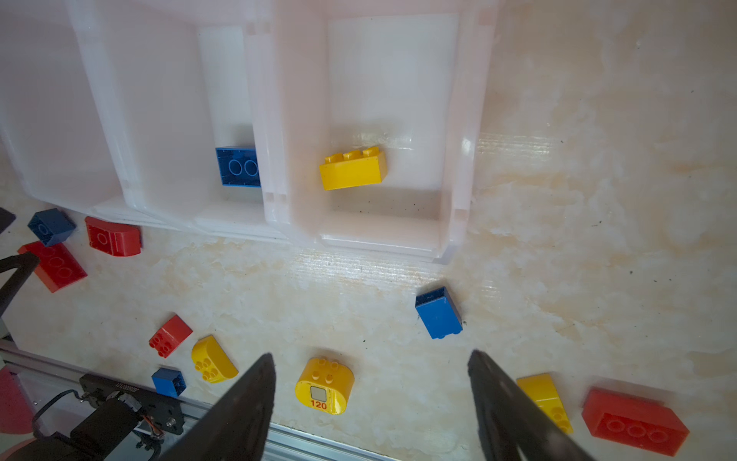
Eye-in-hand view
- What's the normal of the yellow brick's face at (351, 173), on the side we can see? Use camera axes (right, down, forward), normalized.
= (-0.22, 0.37, -0.90)
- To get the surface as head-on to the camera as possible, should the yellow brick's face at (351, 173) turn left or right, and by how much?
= turn it 16 degrees right
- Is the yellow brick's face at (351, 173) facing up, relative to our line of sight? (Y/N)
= N
